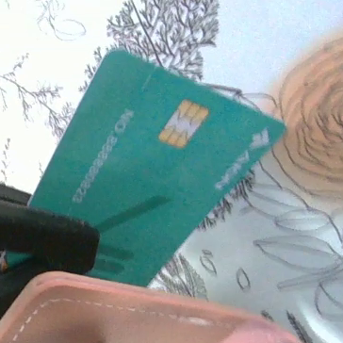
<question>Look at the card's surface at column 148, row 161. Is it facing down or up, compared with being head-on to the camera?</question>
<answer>down</answer>
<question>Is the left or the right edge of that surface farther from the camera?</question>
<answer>the right edge</answer>
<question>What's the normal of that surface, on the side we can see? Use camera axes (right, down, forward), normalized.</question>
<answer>[0.42, 0.47, -0.78]</answer>
